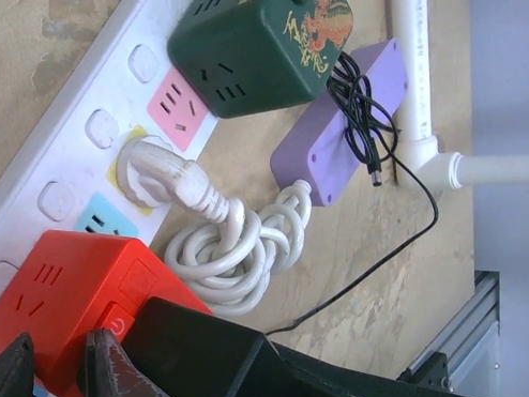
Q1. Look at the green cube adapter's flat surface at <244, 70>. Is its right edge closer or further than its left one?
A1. Closer.

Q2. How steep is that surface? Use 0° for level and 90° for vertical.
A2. 89 degrees.

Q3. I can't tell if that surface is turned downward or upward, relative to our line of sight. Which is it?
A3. Downward.

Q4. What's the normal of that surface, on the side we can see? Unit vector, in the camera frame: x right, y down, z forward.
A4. (-0.37, 0.76, -0.54)

